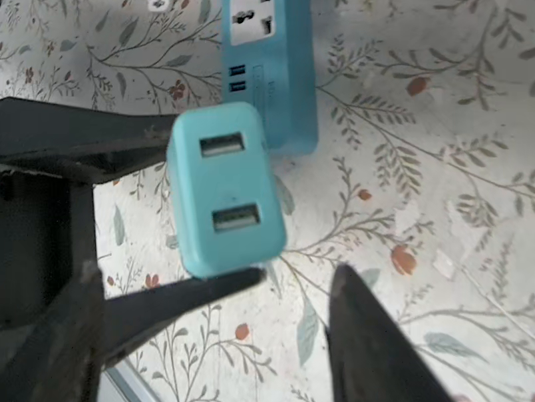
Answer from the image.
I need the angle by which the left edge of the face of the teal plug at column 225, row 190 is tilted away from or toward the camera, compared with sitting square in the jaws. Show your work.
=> Normal (right, down, forward): (0.23, -0.13, -0.96)
Line between the fingertips: (0.99, -0.02, 0.12)
Result: Toward the camera by 7 degrees.
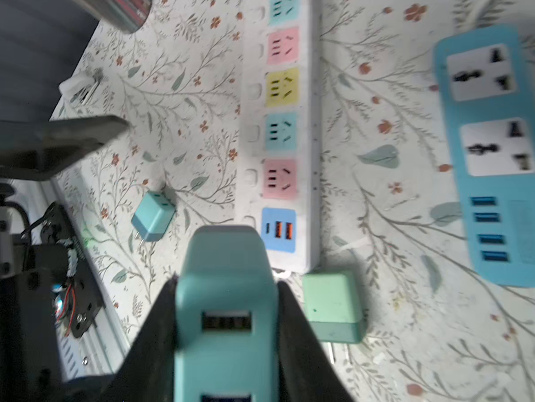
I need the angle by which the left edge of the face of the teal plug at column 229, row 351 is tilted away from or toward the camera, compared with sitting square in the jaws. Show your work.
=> Normal (right, down, forward): (0.13, 0.16, -0.98)
Line between the fingertips: (0.99, -0.02, 0.13)
Result: 0 degrees.
